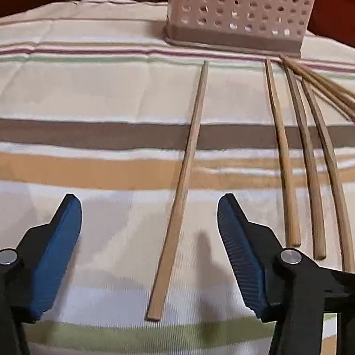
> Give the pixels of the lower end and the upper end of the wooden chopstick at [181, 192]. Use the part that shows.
[152, 321] and [205, 60]
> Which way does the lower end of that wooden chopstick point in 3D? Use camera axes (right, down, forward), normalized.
[-0.16, 0.73, -0.66]
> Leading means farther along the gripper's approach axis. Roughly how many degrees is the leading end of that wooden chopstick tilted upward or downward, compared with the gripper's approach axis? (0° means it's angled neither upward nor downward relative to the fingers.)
upward by 24 degrees
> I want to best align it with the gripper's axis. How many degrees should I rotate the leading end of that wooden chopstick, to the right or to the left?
turn it to the left by 15 degrees
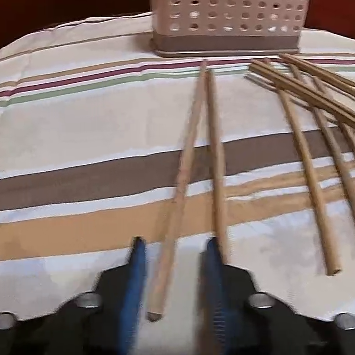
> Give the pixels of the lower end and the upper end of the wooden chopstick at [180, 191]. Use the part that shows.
[153, 321] and [206, 60]
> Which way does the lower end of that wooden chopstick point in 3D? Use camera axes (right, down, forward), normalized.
[-0.16, 0.72, -0.68]
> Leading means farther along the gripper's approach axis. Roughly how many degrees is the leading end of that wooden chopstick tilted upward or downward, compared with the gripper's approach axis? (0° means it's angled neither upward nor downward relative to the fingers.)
upward by 32 degrees
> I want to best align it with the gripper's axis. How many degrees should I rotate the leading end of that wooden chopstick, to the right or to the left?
turn it to the left by 11 degrees
